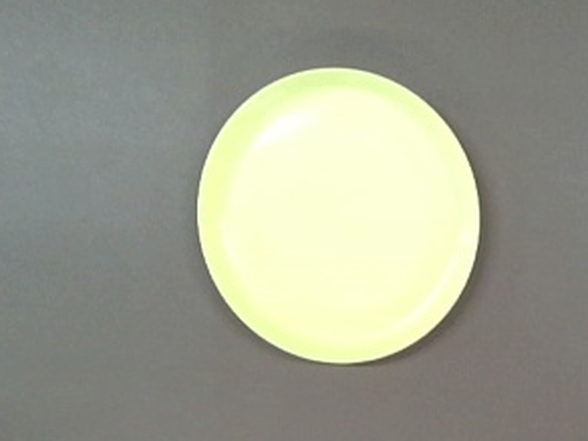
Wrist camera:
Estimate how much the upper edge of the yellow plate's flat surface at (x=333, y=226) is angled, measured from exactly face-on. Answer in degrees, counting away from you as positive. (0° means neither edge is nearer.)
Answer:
1
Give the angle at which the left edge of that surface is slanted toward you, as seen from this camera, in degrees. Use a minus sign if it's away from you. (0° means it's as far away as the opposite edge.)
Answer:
-7
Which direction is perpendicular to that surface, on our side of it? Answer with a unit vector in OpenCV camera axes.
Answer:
[-0.17, -0.03, -0.98]
